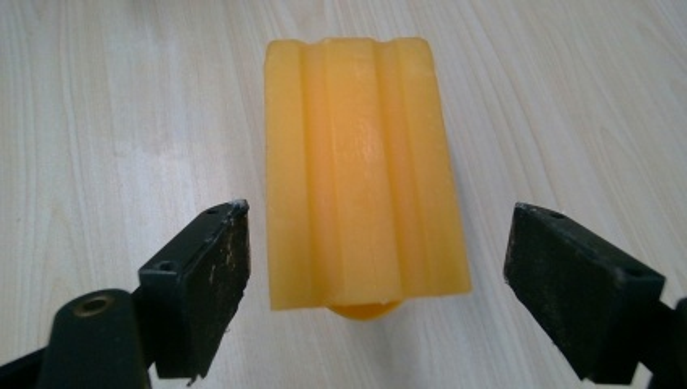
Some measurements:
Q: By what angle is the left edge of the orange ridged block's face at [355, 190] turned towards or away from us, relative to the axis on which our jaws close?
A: 3 degrees towards
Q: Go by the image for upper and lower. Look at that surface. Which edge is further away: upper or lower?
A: upper
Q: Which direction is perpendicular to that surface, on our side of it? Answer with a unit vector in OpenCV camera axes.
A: x=0.06, y=-0.27, z=-0.96
